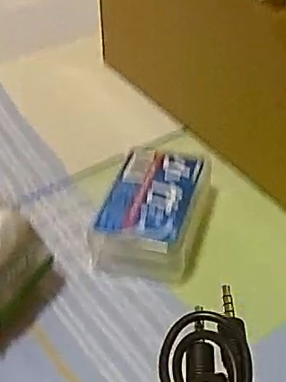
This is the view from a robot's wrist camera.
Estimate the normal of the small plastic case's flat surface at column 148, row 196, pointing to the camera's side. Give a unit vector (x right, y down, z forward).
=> (-0.04, -0.75, -0.67)
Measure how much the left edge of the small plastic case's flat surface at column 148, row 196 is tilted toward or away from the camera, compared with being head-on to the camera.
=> 3° away.
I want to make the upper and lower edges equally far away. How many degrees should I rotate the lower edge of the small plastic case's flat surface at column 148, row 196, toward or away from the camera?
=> Turn it 48° away from the camera.
